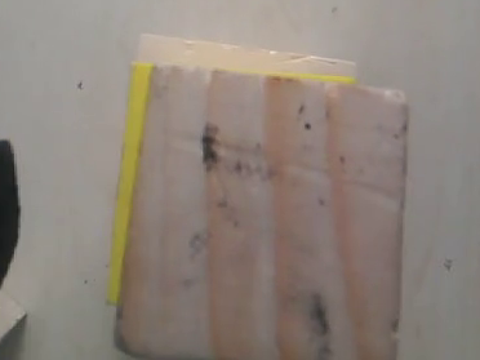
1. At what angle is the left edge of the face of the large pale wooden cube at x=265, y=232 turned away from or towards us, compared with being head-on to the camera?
Towards us by 3 deg
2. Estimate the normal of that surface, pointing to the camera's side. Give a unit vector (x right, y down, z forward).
x=0.02, y=0.05, z=-1.00
